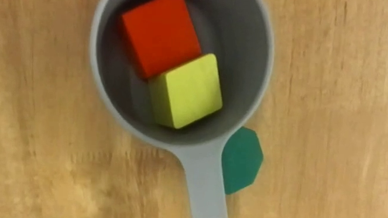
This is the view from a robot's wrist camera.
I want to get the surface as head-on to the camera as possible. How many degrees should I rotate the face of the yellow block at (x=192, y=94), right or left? turn it 20° left
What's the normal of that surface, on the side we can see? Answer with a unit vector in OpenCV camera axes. [0.35, 0.02, -0.94]
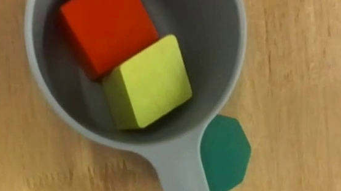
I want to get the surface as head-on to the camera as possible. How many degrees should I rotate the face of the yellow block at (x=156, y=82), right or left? turn it 19° left
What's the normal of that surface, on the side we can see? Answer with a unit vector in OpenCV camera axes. [0.35, -0.10, -0.93]
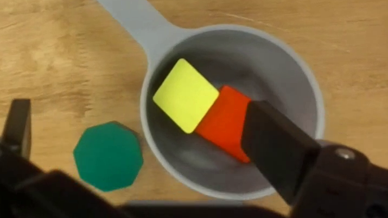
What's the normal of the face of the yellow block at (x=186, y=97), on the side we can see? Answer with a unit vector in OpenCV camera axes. [0.14, 0.07, -0.99]
